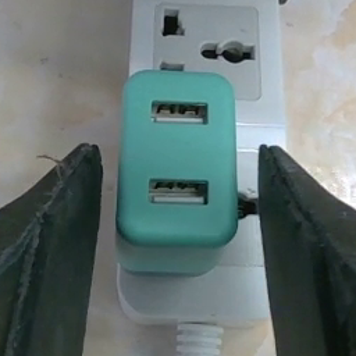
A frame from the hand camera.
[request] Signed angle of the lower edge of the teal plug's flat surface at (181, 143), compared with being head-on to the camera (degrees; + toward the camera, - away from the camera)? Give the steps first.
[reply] Normal (right, down, forward): (0.03, -0.24, -0.97)
Result: 17
